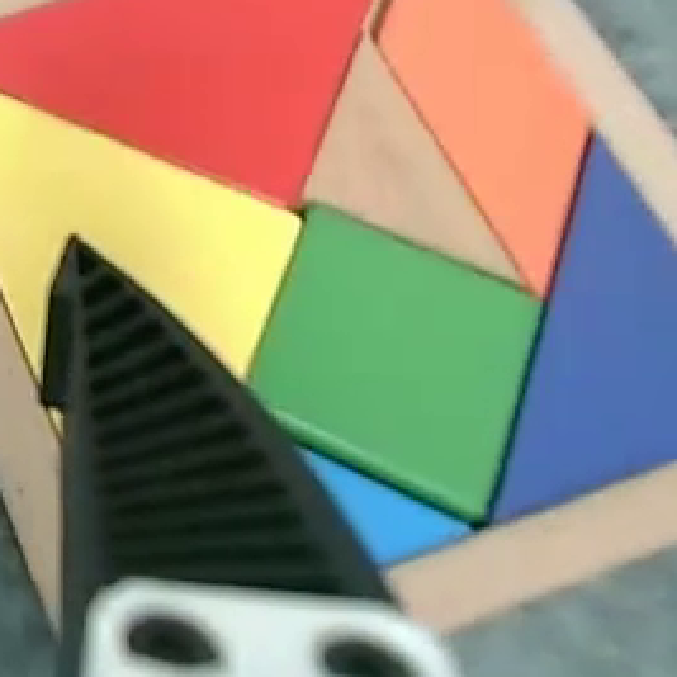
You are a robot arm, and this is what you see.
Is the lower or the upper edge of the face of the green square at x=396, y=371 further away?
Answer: upper
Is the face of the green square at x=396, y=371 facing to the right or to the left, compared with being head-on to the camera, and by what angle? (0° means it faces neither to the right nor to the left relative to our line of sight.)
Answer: 21° right
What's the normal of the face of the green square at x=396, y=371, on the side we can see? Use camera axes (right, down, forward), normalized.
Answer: (0.30, -0.31, -0.90)
